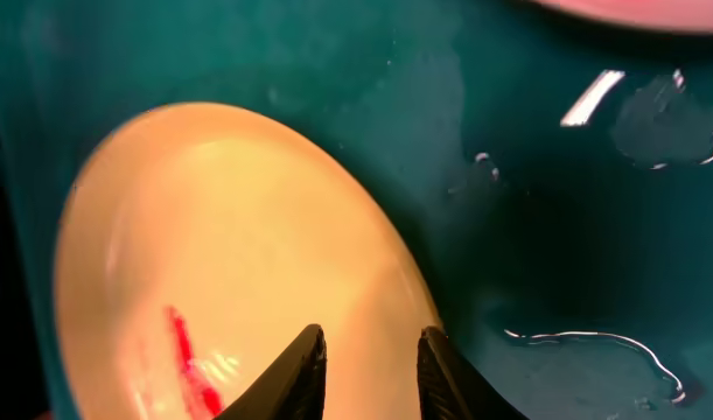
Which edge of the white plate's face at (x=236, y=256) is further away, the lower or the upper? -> Lower.
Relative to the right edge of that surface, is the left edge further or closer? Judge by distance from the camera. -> Further.
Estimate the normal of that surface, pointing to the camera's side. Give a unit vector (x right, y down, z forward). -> x=-0.41, y=0.10, z=-0.90
